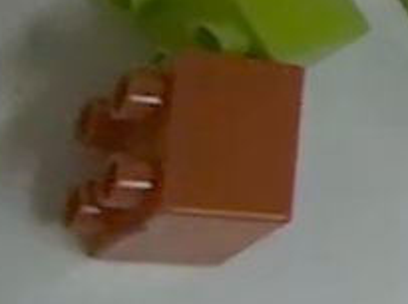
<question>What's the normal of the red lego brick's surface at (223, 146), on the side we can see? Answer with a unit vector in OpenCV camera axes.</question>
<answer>[0.24, -0.25, -0.94]</answer>
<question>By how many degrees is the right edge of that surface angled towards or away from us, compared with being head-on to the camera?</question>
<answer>Away by 15°</answer>
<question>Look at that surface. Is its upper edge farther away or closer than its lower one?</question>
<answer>Farther away</answer>
